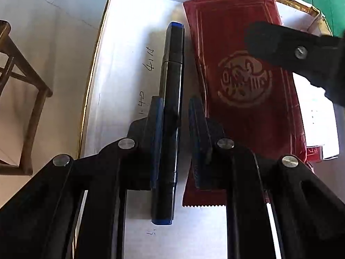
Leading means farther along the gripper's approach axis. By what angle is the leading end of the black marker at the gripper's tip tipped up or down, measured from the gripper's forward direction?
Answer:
Up by 43 degrees.
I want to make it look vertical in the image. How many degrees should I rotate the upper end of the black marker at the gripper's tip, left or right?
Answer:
Turn it left by 3 degrees.
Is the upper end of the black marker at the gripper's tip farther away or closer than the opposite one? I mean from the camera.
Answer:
Farther away.
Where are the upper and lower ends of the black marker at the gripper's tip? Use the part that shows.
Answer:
(x=176, y=22) and (x=164, y=225)
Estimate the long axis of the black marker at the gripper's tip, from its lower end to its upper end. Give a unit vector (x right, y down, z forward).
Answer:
(0.05, -0.98, 0.18)
